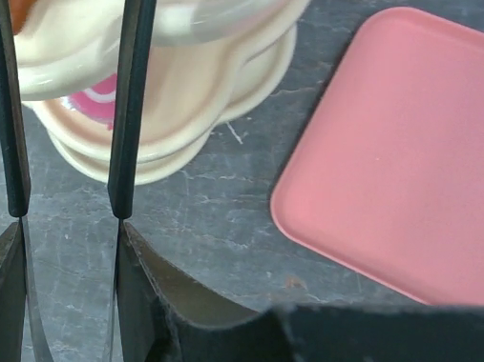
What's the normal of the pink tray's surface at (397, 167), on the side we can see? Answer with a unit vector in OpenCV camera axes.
x=0.20, y=-0.02, z=-0.98

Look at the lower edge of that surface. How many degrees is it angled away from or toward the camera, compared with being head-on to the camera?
3 deg toward

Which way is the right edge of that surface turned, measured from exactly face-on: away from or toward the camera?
away

